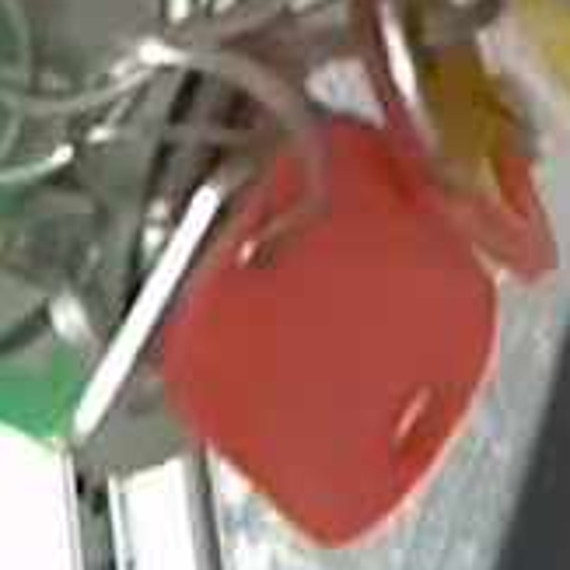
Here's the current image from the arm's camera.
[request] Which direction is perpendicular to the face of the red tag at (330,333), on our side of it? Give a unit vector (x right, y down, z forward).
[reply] (0.19, 0.49, -0.85)
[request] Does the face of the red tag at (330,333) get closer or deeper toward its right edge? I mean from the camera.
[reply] deeper
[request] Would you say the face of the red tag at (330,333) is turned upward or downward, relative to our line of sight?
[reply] down
